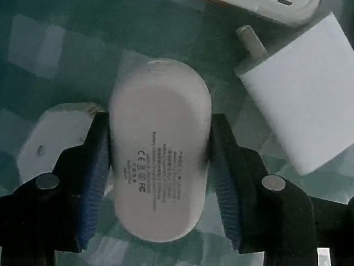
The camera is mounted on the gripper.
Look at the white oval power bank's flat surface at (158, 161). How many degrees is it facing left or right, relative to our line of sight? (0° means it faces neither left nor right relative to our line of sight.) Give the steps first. Normal (right, down, forward): [-0.03, 0.43, -0.90]
Result: Left by 6°
